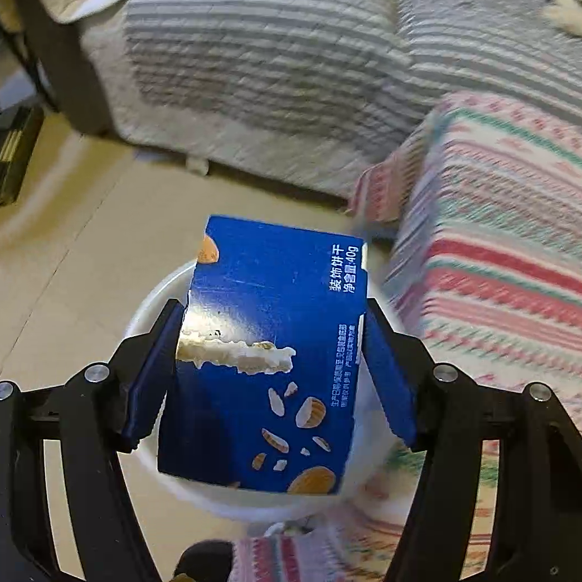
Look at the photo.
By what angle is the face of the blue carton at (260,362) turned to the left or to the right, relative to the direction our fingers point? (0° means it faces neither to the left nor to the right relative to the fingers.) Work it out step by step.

Normal (right, down, forward): x=0.10, y=-0.26, z=-0.96
Fingers: x=-0.06, y=-0.45, z=0.89
Result: To the right by 3 degrees

